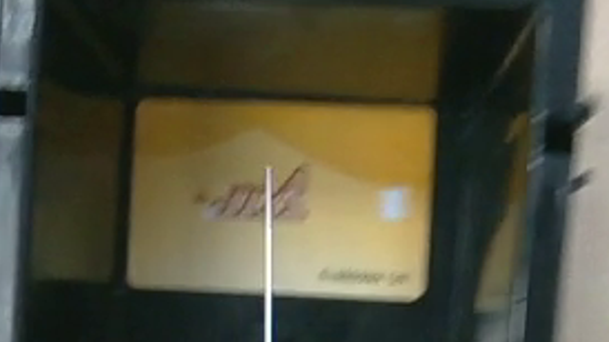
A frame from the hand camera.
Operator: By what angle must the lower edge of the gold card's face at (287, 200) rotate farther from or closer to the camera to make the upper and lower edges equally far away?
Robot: Turn it 7 degrees farther from the camera
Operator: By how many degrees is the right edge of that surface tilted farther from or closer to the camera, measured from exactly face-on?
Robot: 4 degrees closer to the camera
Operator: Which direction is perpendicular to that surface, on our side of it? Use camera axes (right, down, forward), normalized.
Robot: [-0.05, -0.15, -0.99]
